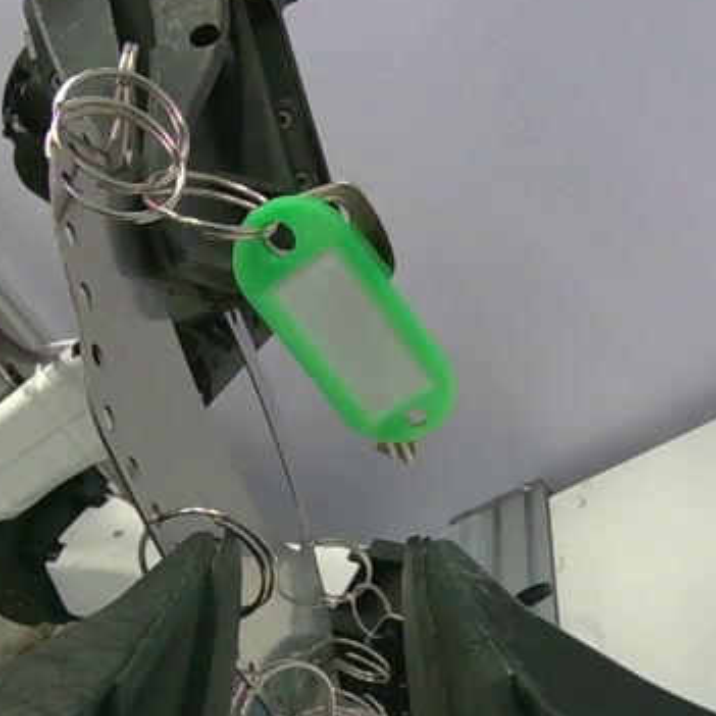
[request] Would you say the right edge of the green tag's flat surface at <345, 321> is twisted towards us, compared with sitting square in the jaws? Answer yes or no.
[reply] yes
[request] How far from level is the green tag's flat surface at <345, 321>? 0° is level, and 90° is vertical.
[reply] 89°
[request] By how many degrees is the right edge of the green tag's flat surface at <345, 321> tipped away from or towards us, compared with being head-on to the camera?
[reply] 11° towards
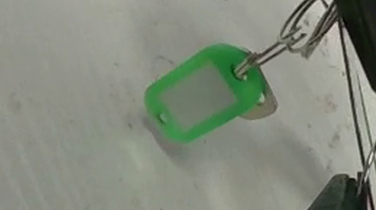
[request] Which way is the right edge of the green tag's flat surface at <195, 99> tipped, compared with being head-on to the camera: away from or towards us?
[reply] towards
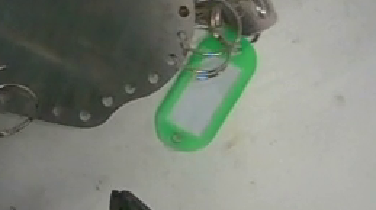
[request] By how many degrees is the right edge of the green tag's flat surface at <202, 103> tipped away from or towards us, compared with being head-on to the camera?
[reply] 32° away
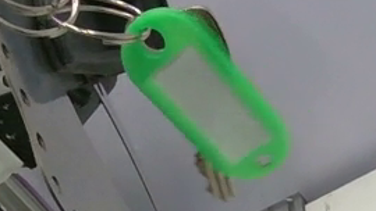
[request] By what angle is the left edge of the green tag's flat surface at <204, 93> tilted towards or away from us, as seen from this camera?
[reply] 9° away
